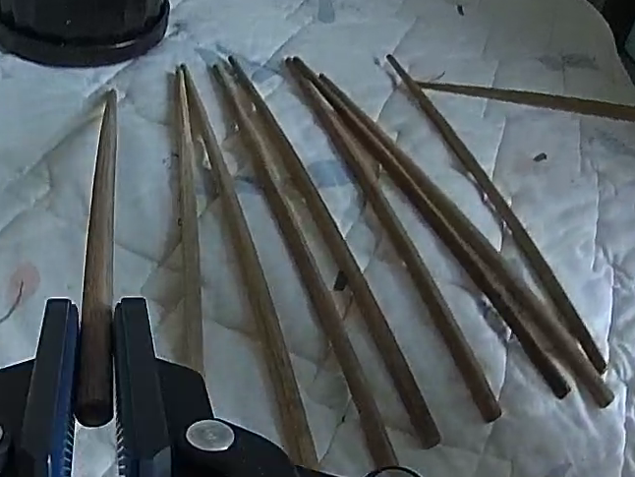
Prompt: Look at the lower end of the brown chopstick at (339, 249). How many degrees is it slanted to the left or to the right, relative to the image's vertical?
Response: right by 28°

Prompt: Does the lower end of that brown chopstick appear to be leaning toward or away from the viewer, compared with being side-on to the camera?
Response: toward

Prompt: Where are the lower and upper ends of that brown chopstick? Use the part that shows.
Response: (434, 445) and (229, 59)

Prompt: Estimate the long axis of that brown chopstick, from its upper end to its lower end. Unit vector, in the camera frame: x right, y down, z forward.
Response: x=0.41, y=0.76, z=-0.50

